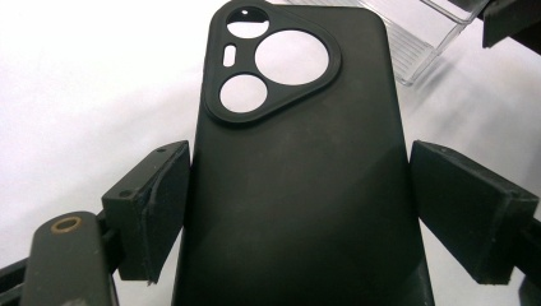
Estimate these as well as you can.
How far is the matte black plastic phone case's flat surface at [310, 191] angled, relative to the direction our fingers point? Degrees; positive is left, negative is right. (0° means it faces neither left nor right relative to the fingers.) -2
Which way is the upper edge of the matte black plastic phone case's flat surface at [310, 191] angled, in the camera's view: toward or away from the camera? Away from the camera.
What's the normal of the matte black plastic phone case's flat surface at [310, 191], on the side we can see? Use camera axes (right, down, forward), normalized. (0.02, -0.36, -0.93)
